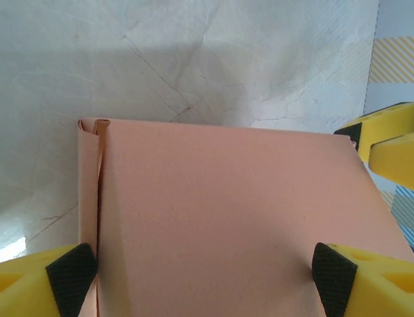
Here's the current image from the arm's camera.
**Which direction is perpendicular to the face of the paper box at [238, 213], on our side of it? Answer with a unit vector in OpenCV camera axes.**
x=0.44, y=-0.51, z=-0.74

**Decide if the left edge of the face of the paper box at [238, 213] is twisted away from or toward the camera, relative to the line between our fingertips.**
Toward the camera

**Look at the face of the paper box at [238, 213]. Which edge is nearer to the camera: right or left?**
The left edge

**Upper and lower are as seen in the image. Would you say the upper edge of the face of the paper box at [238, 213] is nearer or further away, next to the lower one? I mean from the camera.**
Further away

